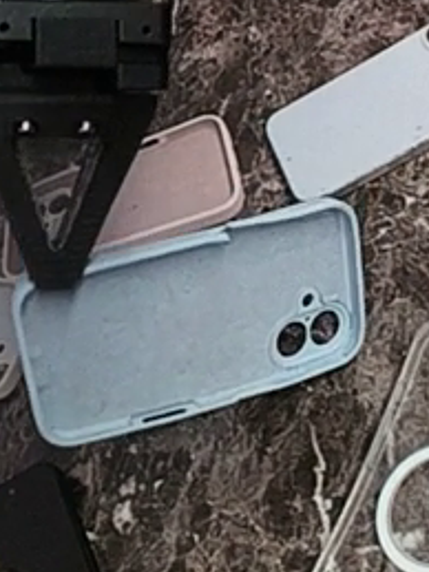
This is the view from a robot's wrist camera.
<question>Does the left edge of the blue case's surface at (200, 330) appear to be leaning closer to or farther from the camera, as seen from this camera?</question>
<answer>closer</answer>
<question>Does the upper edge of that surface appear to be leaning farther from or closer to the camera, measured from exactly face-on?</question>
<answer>closer</answer>
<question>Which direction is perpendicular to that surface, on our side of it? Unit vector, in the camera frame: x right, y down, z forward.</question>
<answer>(0.33, 0.26, -0.91)</answer>
